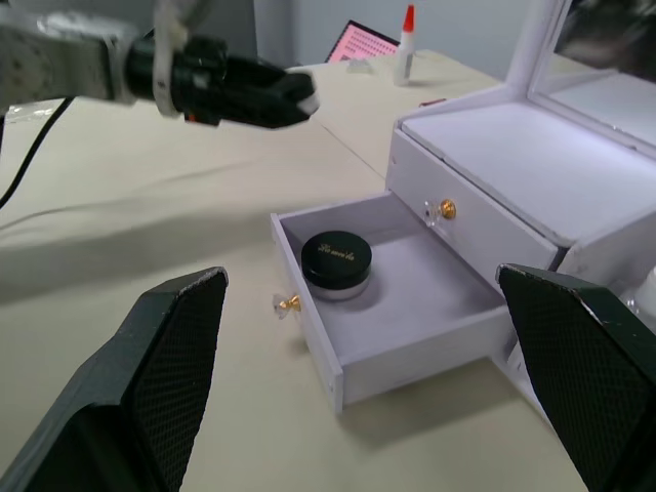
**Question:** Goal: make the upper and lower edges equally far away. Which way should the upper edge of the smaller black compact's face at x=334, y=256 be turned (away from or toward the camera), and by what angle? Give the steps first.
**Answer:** Normal (right, down, forward): [0.00, -0.68, -0.74]
Result: turn it toward the camera by 41°

